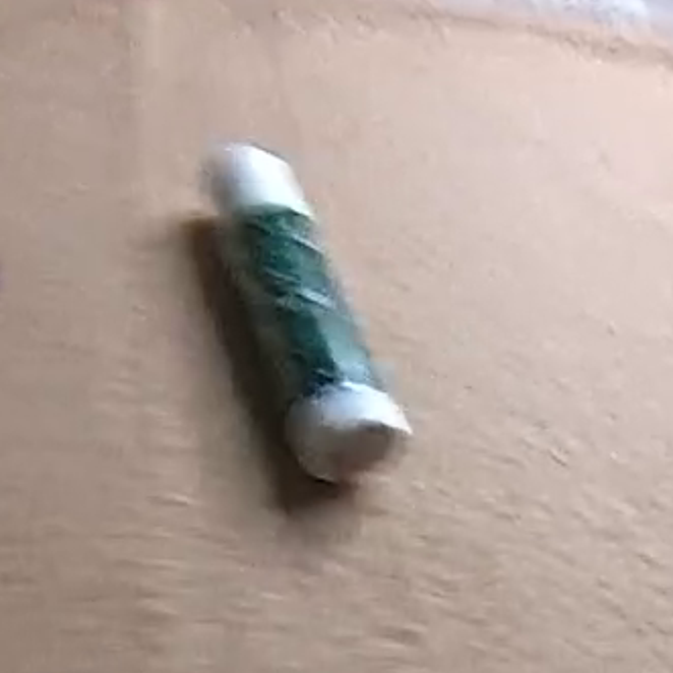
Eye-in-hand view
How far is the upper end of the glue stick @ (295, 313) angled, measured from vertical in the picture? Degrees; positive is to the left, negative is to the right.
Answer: 21
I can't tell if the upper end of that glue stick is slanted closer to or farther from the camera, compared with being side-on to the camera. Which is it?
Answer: farther from the camera
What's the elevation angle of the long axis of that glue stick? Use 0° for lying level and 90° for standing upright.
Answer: 1°
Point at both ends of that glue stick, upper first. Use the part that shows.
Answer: (230, 143) and (358, 484)
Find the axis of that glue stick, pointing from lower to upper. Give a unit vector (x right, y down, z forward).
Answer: [-0.27, -0.72, 0.64]
